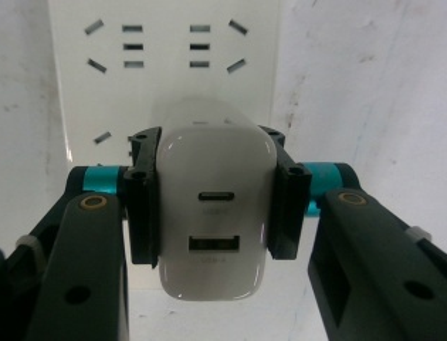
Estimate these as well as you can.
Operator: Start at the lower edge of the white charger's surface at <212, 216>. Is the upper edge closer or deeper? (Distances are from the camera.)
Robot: Closer.
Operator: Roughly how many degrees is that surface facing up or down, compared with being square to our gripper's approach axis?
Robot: Down by 1°.
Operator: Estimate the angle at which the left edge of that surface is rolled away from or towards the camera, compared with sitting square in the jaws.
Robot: 0°.
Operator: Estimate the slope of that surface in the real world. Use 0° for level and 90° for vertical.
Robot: 0°.
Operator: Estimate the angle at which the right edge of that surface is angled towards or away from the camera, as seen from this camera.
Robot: Away from the camera by 6°.
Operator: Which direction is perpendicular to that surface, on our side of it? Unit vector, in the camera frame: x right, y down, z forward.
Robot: x=0.14, y=0.32, z=-0.94
